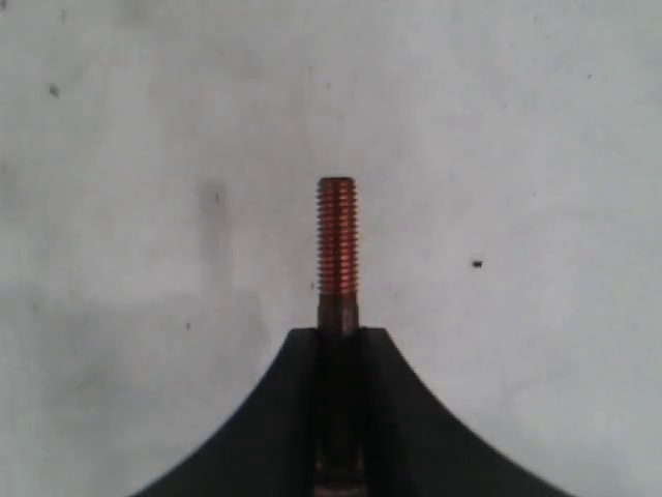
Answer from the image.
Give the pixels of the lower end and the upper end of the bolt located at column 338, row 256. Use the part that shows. column 340, row 336 and column 335, row 177
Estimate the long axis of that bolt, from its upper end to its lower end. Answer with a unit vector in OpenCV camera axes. x=0.03, y=0.99, z=-0.15
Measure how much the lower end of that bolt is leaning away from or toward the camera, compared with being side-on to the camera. toward the camera by 8°
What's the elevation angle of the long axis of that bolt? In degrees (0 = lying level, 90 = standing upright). 10°
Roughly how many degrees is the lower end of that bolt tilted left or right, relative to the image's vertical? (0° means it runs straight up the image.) right by 2°
